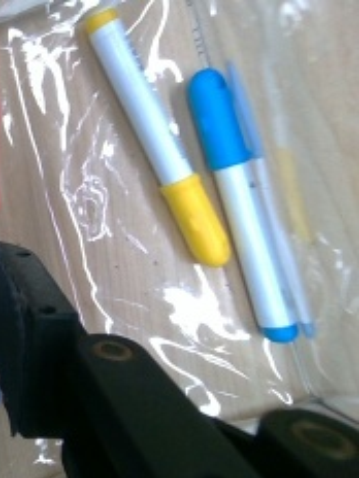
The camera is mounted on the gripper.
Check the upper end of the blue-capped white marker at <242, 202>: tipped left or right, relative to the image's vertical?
left
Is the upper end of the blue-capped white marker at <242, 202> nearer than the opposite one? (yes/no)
yes
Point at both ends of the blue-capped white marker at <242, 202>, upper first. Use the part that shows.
<201, 70> and <284, 341>
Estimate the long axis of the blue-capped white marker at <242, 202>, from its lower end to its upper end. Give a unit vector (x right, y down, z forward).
(-0.26, -0.95, -0.19)
